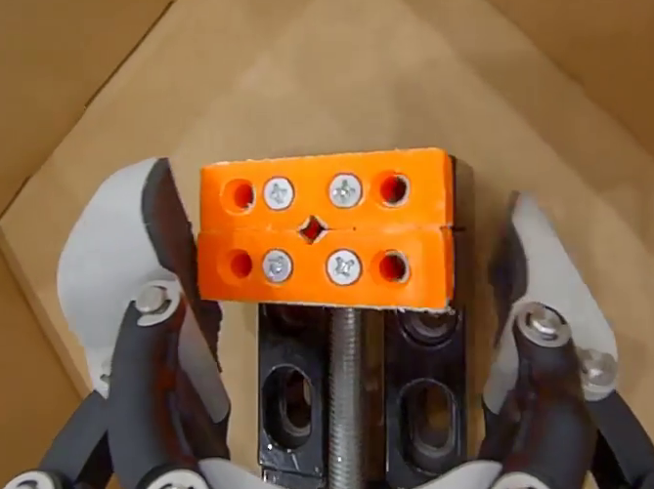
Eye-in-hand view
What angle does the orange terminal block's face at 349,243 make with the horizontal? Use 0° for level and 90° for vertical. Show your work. Normal (right, down, forward): x=-0.35, y=0.03, z=-0.94
Up: x=-0.36, y=0.04, z=-0.93
Result: 1°.
